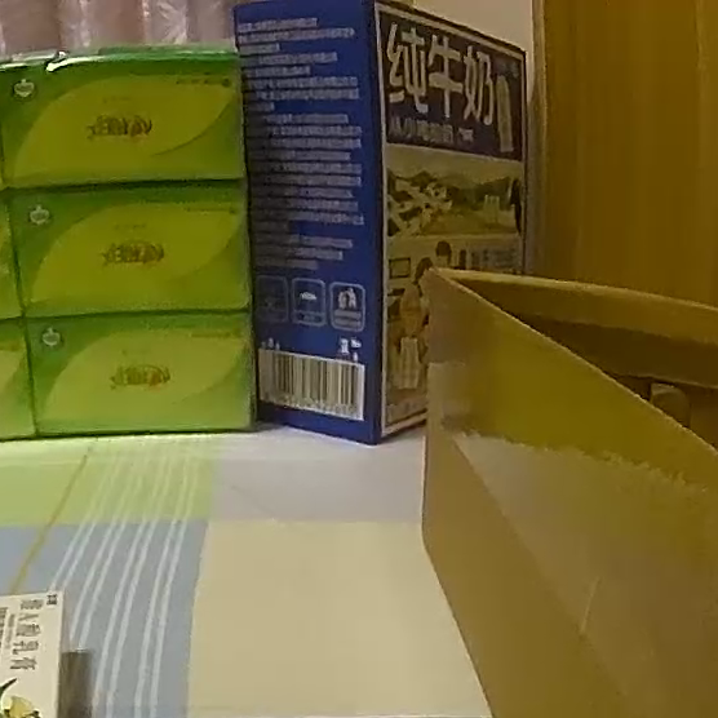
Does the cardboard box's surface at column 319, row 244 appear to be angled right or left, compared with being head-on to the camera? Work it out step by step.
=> Normal (right, down, forward): (-0.50, 0.15, -0.85)
Result: Left.
